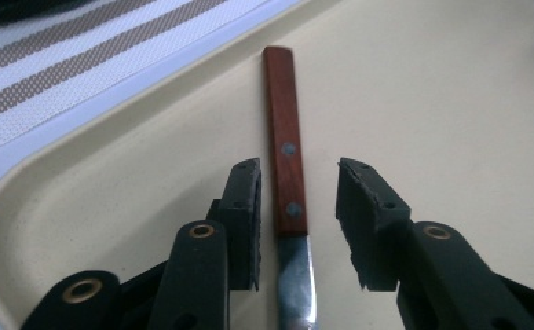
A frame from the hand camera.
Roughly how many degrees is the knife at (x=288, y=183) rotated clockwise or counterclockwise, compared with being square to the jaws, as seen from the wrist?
Counterclockwise by 4 degrees
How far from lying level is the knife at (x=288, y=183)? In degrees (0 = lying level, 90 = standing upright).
2 degrees
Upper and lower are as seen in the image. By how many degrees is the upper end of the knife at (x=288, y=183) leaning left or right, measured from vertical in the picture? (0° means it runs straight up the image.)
Left by 5 degrees
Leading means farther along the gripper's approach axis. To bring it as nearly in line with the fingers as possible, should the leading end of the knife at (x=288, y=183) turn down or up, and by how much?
Turn it down by 51 degrees
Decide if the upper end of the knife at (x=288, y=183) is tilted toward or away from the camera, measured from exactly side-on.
Away
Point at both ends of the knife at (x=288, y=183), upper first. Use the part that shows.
(x=277, y=46) and (x=300, y=328)
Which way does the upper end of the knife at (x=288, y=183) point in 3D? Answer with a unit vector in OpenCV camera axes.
(-0.05, -0.93, 0.37)
